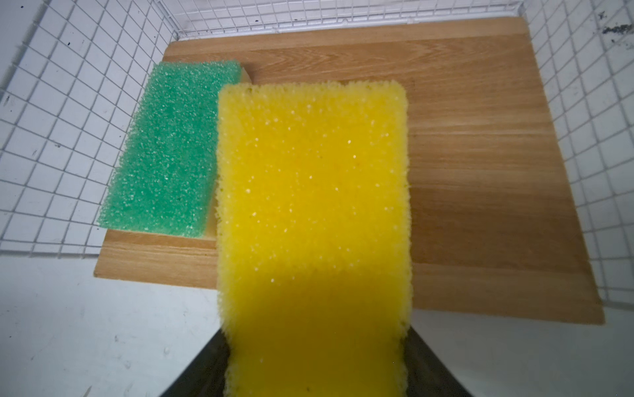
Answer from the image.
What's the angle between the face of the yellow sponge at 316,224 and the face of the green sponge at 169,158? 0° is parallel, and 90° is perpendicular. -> 16°
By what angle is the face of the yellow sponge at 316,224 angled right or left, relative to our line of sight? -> Left by 2°
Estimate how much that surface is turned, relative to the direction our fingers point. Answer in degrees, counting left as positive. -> 3
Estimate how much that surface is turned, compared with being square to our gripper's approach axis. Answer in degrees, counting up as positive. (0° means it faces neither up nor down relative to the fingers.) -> 29
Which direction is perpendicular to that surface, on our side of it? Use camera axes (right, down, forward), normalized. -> (-0.04, -0.03, -1.00)
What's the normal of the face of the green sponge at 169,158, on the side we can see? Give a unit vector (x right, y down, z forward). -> (-0.12, -0.28, -0.95)
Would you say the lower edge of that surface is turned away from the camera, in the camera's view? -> No
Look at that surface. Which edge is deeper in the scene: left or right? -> Left
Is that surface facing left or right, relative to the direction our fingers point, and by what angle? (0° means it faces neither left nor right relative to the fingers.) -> Left by 11°
